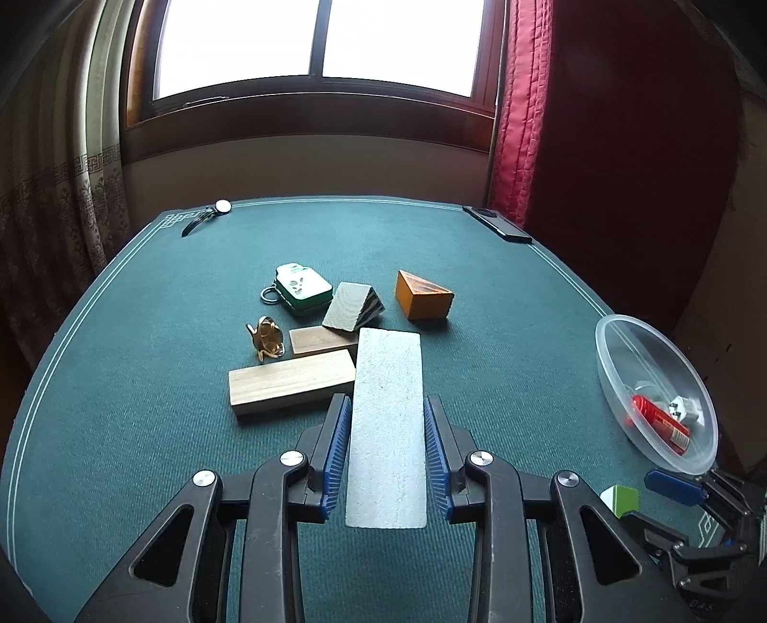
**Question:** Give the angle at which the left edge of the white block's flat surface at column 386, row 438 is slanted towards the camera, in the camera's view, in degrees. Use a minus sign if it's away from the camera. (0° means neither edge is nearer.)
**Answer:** 7

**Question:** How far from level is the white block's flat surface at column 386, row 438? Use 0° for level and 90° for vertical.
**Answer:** 10°.

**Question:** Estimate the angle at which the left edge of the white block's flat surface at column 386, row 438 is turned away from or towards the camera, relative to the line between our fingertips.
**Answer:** Towards by 6°.

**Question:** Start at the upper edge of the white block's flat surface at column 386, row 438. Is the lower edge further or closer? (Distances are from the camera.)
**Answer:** Closer.

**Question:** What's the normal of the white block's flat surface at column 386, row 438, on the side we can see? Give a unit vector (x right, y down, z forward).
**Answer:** [0.11, -0.66, -0.74]

